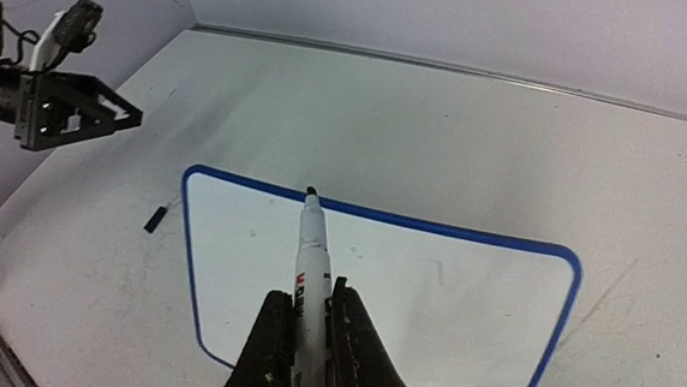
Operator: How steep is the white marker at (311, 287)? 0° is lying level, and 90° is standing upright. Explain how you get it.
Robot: Ends: upper (312, 188); lower (309, 386)
Axis, lower to upper (right, down, forward): x=-0.06, y=-0.53, z=0.84
Up: x=-0.15, y=-0.58, z=-0.80
Result: 21 degrees
